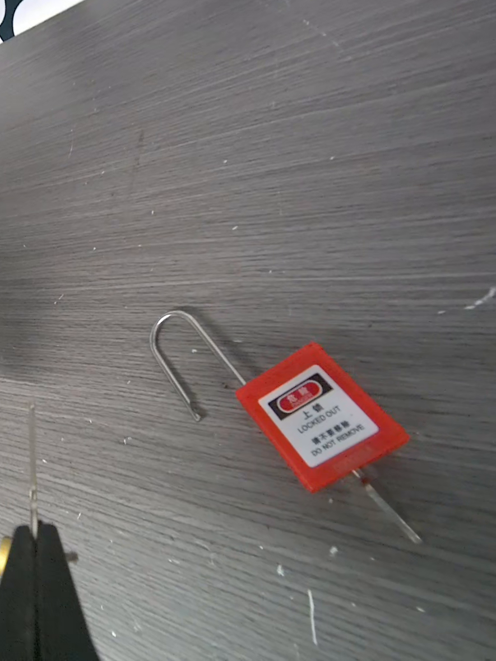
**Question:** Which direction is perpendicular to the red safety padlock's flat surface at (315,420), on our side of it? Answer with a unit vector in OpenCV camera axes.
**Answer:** [-0.13, -0.37, -0.92]

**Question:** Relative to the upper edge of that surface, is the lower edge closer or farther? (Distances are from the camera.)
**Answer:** closer

